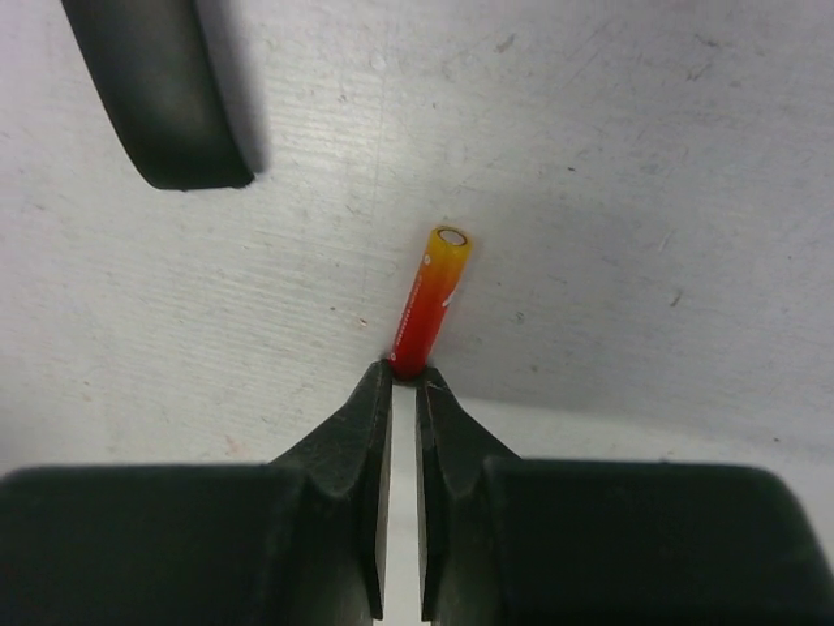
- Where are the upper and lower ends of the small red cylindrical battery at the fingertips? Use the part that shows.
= (453, 227) and (400, 378)
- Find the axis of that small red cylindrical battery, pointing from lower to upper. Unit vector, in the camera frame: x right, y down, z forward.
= (0.26, -0.78, -0.57)
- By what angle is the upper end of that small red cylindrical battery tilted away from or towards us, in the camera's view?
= 35° towards
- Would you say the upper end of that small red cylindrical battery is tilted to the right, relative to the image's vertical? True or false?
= true
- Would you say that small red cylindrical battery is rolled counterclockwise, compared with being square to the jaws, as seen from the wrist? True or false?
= false
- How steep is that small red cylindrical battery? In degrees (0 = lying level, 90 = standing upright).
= 0°
